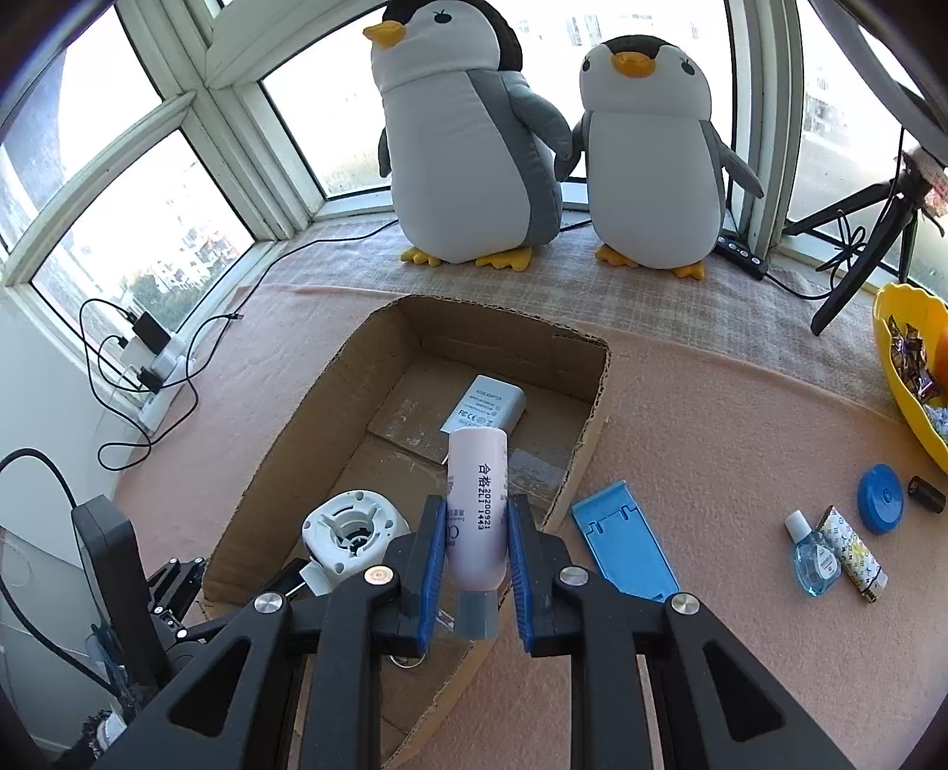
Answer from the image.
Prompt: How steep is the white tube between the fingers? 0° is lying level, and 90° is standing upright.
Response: 20 degrees

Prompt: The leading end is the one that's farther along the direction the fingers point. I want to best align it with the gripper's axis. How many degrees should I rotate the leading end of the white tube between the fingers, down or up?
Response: turn it 64 degrees down

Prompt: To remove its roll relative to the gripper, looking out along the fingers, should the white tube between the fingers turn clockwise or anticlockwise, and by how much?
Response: turn it 1 degree clockwise

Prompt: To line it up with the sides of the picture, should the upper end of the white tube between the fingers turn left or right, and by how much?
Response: turn it 1 degree right

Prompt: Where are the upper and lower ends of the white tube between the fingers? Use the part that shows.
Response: (476, 427) and (479, 639)

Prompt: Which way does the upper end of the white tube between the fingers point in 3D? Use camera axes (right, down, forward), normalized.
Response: [-0.02, -0.97, 0.26]

